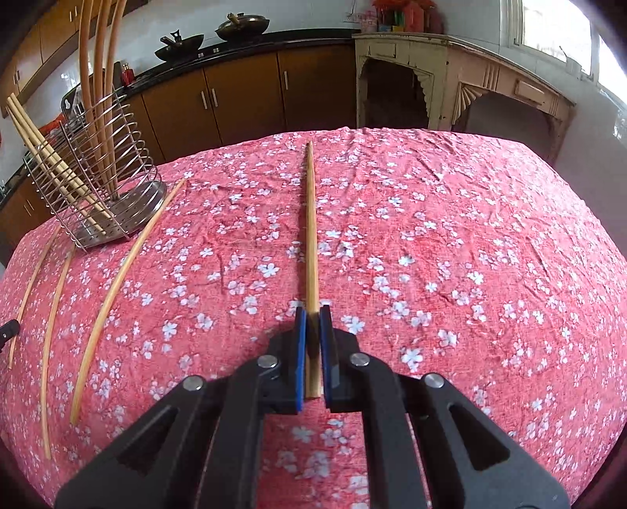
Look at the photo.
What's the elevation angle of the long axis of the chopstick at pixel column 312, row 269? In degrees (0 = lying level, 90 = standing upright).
0°
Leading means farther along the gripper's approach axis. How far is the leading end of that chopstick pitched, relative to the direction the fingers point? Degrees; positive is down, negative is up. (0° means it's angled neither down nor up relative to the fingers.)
-36
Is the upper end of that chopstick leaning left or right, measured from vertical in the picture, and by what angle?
left by 1°
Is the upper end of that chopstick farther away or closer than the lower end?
farther away
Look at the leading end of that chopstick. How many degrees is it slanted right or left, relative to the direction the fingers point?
left by 1°
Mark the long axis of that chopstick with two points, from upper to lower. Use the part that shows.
column 310, row 141 and column 314, row 397
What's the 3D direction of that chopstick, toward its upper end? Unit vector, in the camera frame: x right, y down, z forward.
(-0.02, -0.77, 0.64)
